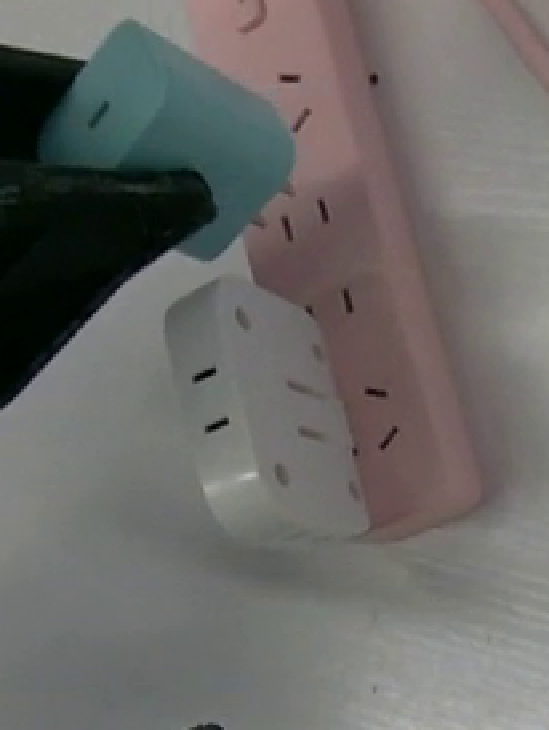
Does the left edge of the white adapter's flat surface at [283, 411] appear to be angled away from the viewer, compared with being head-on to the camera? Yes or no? no
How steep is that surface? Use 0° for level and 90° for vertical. 88°
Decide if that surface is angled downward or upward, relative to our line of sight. up
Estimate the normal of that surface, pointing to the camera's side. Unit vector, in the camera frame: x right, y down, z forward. [0.81, -0.37, -0.45]
